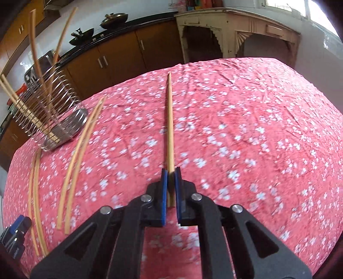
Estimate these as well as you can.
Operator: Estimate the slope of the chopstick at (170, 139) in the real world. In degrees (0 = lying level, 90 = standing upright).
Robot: 1 degree
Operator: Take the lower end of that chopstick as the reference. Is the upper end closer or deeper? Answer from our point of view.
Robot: deeper
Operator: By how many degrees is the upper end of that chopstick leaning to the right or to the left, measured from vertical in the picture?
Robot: to the left by 1 degree
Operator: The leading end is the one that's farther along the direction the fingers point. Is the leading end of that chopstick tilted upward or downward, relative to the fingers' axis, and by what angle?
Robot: upward by 37 degrees
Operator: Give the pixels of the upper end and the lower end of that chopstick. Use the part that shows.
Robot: (169, 72) and (171, 206)
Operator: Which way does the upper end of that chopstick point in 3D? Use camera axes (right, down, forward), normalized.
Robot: [-0.01, -0.78, 0.62]
